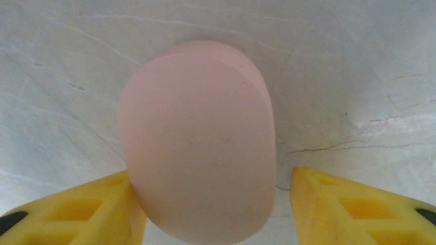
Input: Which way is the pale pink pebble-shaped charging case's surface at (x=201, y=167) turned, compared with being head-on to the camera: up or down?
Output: Down
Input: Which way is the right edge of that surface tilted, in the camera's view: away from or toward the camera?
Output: Toward
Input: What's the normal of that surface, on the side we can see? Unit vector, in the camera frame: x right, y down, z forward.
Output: (-0.10, 0.48, -0.87)
